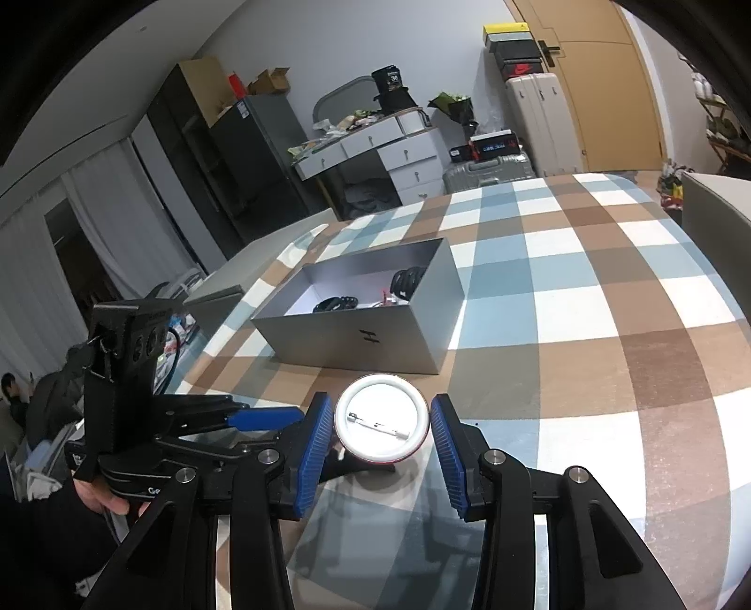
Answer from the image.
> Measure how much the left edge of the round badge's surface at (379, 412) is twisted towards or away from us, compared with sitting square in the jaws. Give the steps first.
Normal (right, down, forward): (-0.02, -0.63, -0.78)
Line between the fingertips: (1.00, 0.00, -0.02)
Result: 0 deg
